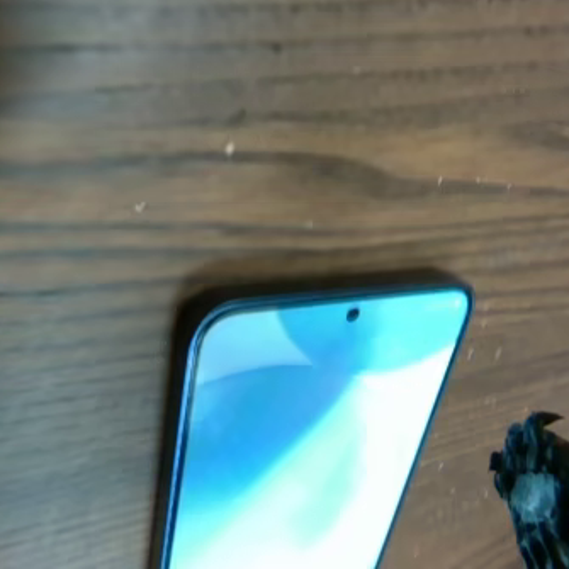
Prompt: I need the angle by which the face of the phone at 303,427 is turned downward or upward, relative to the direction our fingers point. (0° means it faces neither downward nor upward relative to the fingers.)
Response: down by 1 degree

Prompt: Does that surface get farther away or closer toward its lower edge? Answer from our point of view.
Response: farther away

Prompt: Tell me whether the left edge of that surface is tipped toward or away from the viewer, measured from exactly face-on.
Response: toward

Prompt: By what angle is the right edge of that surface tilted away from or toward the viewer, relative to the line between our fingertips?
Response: away by 22 degrees

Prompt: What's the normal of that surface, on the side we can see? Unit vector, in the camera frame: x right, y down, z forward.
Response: (0.48, 0.45, -0.75)

